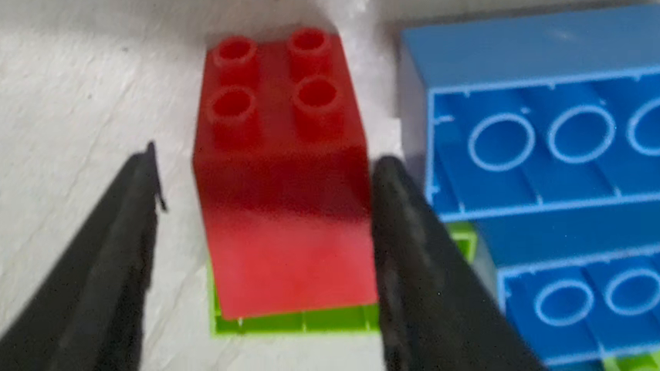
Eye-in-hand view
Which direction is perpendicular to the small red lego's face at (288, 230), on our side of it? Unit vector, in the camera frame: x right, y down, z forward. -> [0.11, 0.71, -0.70]
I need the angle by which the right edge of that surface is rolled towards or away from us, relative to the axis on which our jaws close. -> 0 degrees.
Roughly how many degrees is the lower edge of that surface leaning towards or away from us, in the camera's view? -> 49 degrees away from us.
